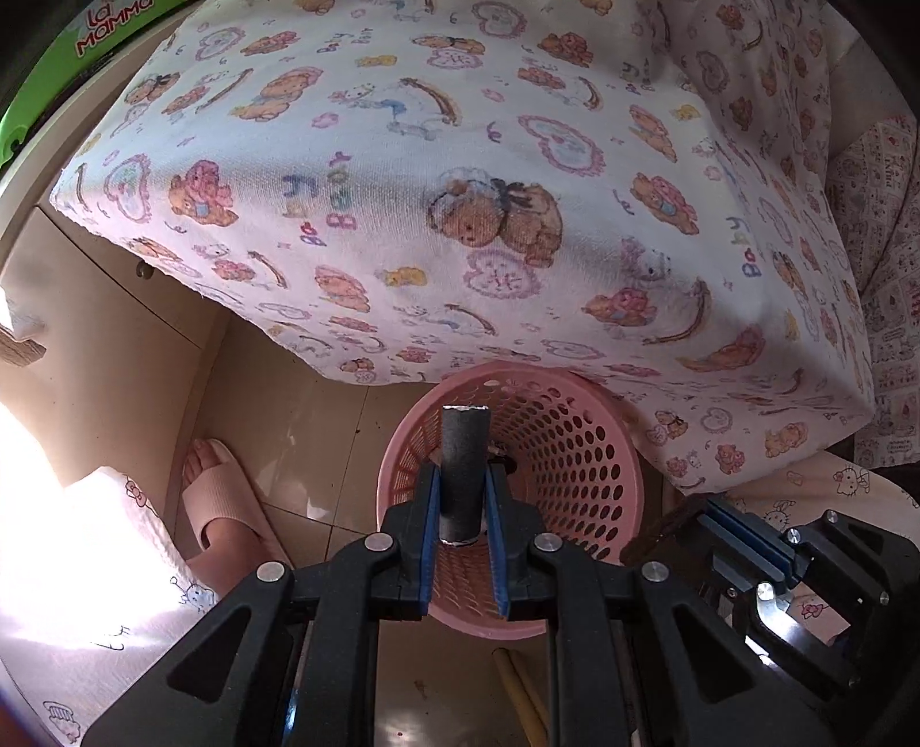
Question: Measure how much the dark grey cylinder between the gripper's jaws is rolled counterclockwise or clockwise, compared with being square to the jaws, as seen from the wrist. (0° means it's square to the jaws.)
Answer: 4° clockwise.

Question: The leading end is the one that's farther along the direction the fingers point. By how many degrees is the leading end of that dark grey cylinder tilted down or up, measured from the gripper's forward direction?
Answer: 74° up.

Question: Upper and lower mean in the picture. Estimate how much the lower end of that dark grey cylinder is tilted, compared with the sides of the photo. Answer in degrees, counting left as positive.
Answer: 4

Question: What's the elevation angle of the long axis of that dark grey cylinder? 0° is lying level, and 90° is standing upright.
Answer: 14°.

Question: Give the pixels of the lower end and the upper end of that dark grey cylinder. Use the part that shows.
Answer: (457, 545) and (466, 405)

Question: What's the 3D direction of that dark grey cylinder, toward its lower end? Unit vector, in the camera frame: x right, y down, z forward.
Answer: (-0.07, 1.00, -0.04)

